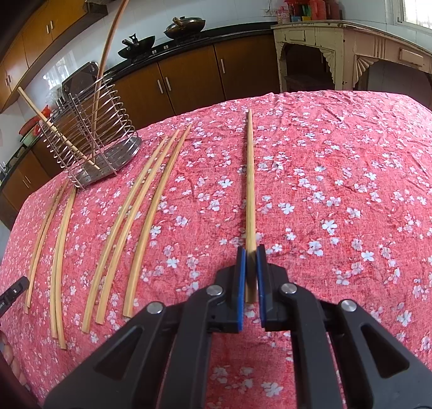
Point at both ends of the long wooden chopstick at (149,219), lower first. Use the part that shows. (126,316) and (189,125)
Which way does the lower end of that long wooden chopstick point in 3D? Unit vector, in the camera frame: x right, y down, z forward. [-0.11, 0.78, -0.62]
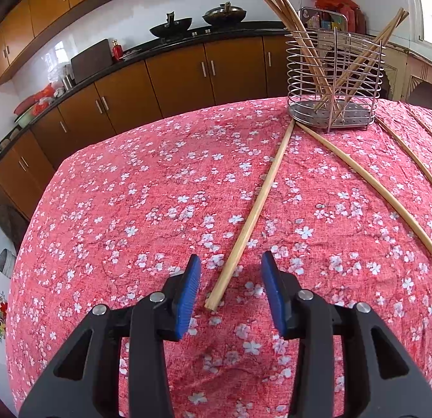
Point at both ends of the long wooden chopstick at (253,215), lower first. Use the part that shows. (209,309) and (293,119)
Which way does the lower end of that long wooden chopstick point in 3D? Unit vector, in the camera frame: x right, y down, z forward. [-0.44, 0.74, -0.51]
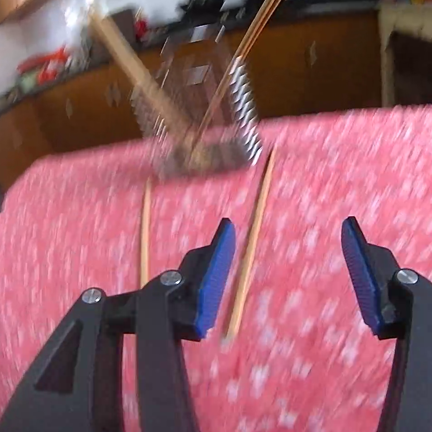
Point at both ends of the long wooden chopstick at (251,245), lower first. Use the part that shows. (231,340) and (273,148)
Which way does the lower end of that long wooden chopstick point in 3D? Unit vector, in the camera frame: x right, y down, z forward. [-0.27, 0.69, -0.67]
